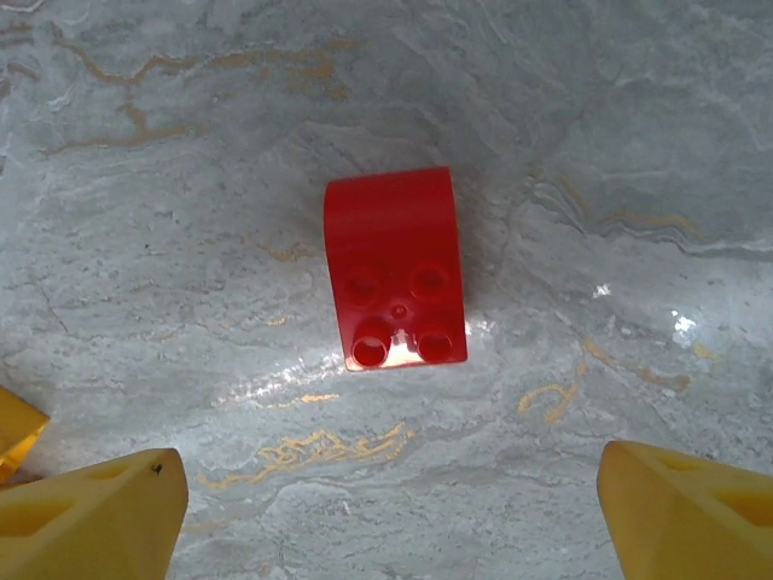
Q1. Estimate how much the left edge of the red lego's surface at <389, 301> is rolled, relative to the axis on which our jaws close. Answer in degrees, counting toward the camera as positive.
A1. -5

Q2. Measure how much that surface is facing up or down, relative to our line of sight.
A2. 15 deg down

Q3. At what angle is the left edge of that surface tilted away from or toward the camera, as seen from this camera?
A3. 5 deg away from the camera

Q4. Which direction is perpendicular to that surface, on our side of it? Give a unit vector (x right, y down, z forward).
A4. (-0.09, 0.24, -0.97)

